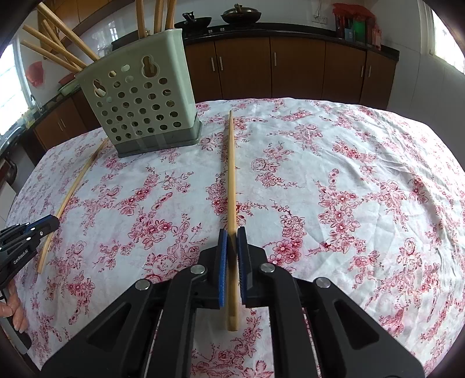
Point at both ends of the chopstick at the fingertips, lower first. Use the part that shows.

(232,331) and (231,110)

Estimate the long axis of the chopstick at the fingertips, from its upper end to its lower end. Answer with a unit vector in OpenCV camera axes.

(0.01, 0.77, -0.63)

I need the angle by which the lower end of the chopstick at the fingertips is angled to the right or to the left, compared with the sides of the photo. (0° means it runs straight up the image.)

0 degrees

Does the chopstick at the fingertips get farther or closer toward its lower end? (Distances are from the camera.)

closer

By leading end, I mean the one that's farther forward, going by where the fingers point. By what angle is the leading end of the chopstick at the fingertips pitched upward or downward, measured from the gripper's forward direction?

36 degrees up

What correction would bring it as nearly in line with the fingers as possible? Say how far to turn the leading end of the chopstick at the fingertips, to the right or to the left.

turn it 1 degree right

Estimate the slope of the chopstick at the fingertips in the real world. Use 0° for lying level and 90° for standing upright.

1 degree

